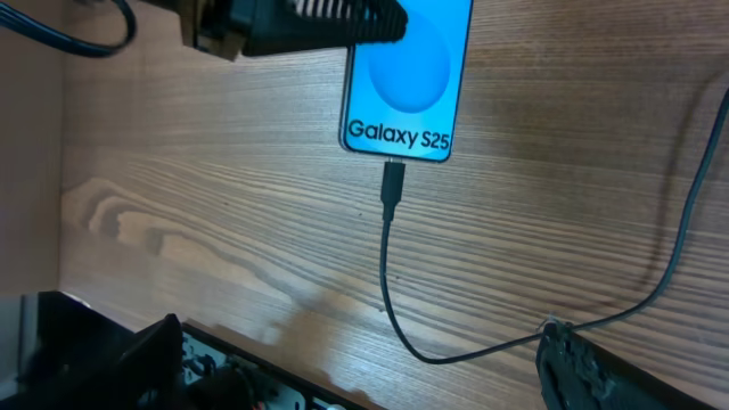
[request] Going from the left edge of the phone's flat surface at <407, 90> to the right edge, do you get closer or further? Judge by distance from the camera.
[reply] further
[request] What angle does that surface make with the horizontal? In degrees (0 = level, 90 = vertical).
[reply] 47 degrees
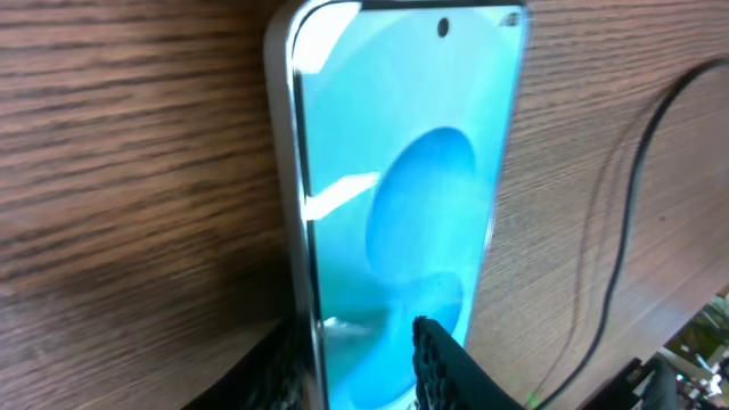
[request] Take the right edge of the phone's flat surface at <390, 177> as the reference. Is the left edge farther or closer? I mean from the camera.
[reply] closer
